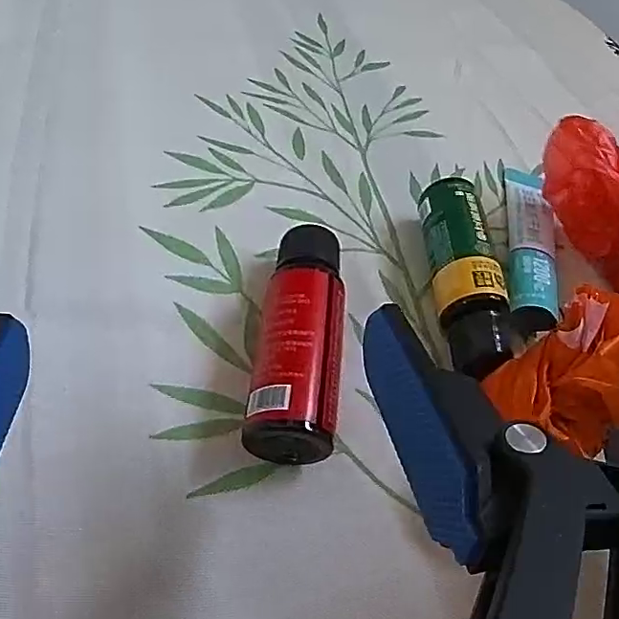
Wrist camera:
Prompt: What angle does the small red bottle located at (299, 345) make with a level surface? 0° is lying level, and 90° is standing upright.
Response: 2°.

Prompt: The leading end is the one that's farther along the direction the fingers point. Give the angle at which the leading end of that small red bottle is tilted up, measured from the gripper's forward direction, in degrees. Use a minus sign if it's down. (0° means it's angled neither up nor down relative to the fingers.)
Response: 25

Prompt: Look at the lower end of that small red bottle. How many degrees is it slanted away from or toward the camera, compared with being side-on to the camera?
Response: Toward by 35°.

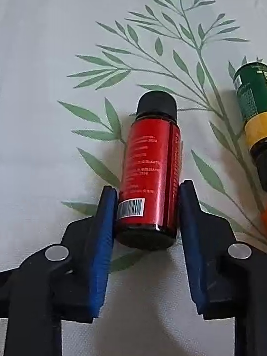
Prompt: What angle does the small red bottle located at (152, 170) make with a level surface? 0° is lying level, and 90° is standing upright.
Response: 2°.

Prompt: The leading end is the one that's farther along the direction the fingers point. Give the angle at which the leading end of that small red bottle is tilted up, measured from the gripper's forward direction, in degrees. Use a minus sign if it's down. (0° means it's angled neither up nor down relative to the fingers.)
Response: 32

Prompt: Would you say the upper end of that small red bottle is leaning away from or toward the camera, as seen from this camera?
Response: Away.

